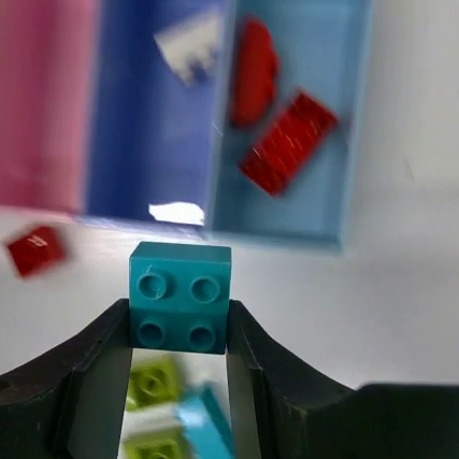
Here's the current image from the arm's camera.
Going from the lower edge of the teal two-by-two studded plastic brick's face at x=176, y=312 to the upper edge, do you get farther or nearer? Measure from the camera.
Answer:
Nearer
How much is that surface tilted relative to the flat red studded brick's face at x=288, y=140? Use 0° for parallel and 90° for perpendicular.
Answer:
11°
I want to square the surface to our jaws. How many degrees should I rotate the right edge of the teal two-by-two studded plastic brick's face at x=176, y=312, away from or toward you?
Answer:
Turn it away from me by 5°
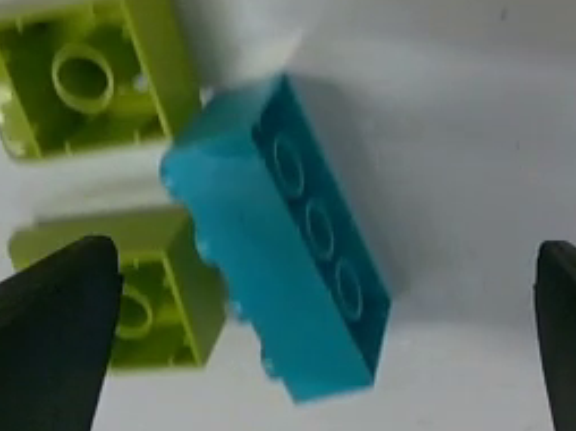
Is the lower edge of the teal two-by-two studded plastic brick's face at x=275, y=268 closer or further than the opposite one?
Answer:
Further
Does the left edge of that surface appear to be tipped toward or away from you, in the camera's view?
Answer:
Away
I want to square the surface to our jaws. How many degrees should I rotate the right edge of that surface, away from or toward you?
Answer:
Turn it away from me by 8°
